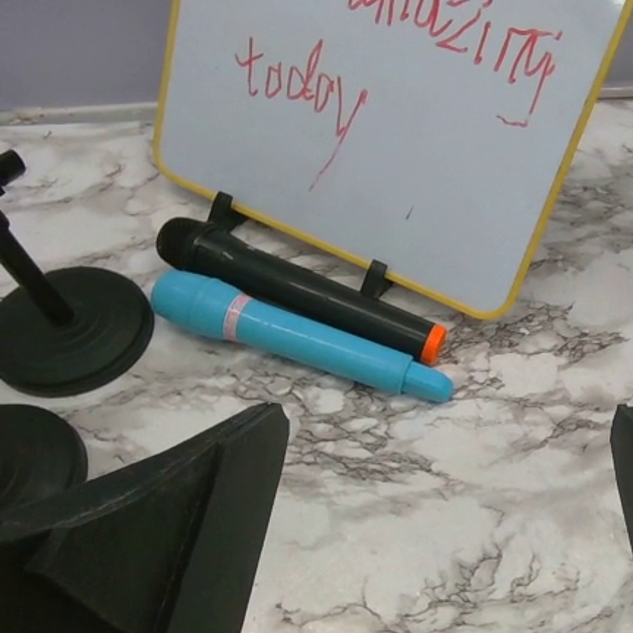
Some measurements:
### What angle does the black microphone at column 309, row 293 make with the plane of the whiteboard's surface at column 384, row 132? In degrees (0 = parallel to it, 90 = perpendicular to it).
7°

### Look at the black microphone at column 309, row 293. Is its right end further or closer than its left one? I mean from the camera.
closer

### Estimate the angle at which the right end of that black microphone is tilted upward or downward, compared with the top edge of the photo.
downward by 23°

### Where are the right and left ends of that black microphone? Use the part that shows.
column 440, row 349 and column 160, row 230

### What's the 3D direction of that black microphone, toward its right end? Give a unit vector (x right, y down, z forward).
[0.88, 0.38, -0.29]

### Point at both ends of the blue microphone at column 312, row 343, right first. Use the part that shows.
column 453, row 391 and column 152, row 289

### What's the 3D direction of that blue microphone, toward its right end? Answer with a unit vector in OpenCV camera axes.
[0.92, 0.32, -0.25]

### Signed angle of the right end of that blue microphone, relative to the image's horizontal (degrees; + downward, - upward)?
19

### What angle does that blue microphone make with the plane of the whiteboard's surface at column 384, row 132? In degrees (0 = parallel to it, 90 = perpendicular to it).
11°

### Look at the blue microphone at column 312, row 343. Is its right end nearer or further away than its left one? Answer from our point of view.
nearer

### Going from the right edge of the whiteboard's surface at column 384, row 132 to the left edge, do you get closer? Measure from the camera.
no

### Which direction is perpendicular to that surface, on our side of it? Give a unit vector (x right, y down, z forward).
[-0.51, 0.23, -0.83]

